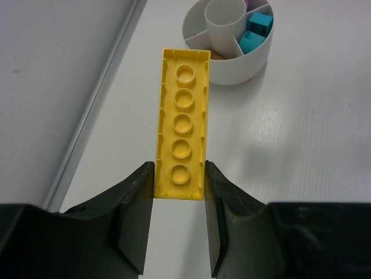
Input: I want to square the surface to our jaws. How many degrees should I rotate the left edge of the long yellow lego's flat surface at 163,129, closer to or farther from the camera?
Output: turn it farther from the camera by 2 deg
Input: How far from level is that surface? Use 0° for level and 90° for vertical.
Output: 20 deg
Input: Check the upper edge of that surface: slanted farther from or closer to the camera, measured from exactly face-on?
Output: farther
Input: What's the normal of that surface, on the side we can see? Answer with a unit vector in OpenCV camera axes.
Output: x=0.03, y=-0.10, z=-0.99
